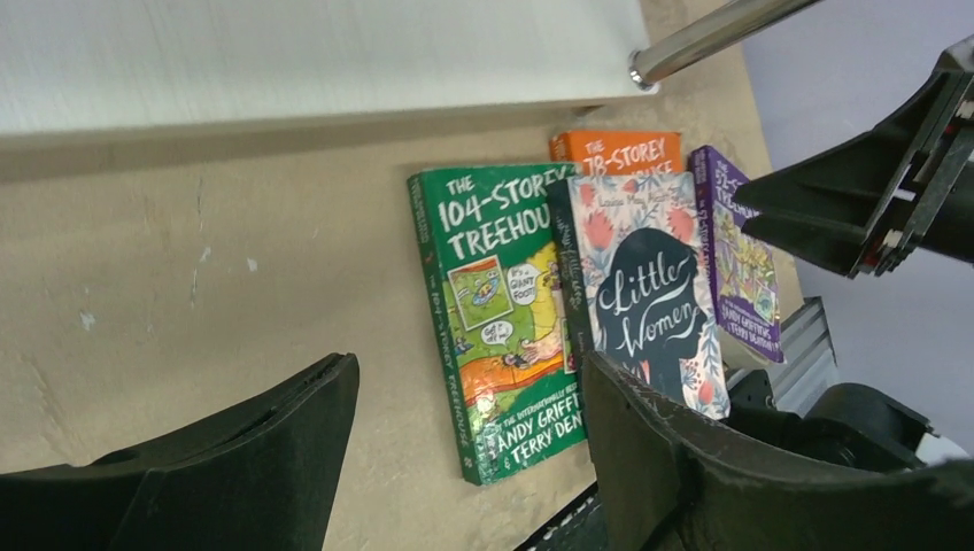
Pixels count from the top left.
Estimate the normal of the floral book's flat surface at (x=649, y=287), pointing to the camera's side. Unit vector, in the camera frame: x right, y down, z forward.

x=0.53, y=-0.09, z=-0.84

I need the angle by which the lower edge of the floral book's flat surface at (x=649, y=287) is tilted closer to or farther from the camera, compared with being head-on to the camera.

6 deg closer to the camera

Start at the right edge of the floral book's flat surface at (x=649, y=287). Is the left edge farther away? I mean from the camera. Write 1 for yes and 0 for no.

0

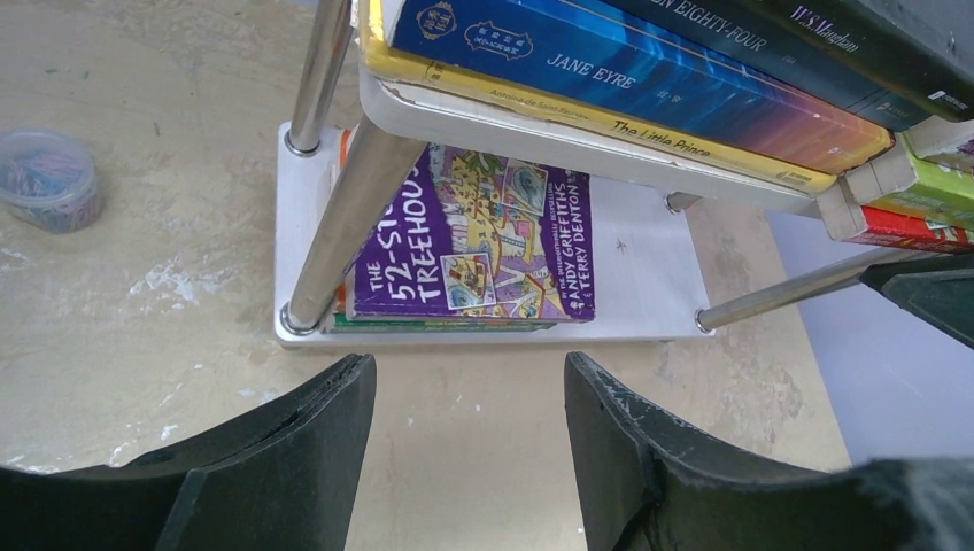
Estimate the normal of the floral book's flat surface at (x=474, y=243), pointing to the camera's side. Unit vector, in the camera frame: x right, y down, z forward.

x=0.47, y=-0.20, z=-0.86

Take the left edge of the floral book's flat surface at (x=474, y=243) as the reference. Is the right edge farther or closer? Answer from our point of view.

farther

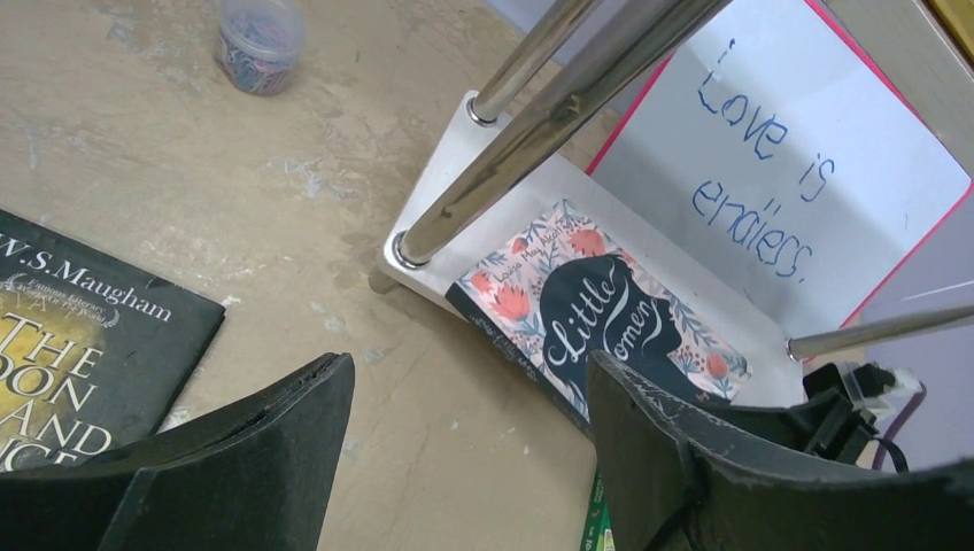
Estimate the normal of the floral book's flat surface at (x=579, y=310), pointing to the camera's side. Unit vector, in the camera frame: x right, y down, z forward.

x=0.27, y=-0.46, z=-0.84

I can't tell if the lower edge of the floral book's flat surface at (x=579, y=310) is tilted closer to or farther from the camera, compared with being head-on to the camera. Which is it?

closer to the camera

